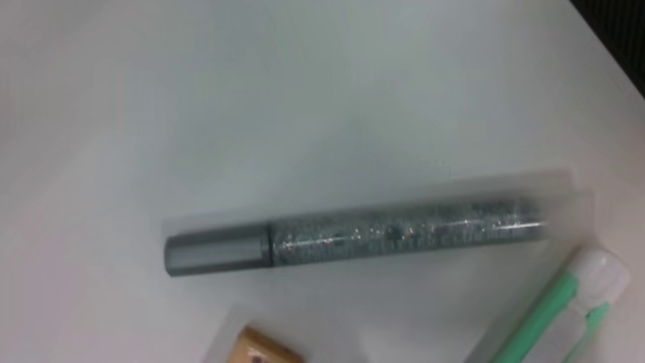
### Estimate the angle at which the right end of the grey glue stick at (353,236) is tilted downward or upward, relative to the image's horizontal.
7° up.

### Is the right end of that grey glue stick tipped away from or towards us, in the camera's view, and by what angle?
1° towards.

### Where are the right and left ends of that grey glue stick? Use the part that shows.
(543,214) and (164,258)

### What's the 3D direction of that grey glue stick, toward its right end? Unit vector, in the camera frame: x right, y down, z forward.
x=0.99, y=-0.12, z=-0.06

